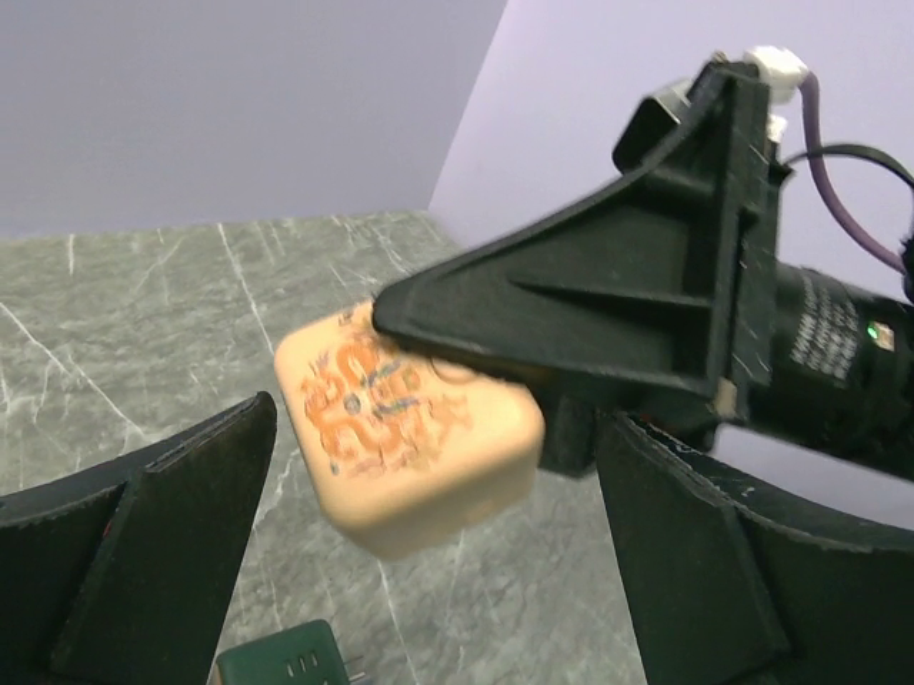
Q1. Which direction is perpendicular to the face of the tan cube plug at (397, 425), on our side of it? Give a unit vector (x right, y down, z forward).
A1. (-0.04, -0.39, -0.92)

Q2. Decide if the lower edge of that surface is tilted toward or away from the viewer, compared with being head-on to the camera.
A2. Toward

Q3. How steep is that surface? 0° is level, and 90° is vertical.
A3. 38°

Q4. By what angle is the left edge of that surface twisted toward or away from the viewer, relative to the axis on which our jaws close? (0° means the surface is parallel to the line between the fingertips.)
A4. 2° away

